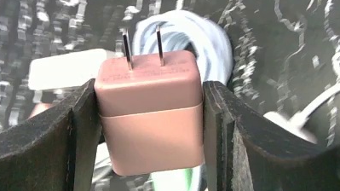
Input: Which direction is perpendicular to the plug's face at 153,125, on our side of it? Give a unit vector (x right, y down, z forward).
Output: [0.01, 0.53, -0.85]
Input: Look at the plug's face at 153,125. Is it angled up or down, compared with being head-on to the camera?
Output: down
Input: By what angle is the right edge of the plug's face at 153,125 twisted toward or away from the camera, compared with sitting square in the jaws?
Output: 1° toward the camera
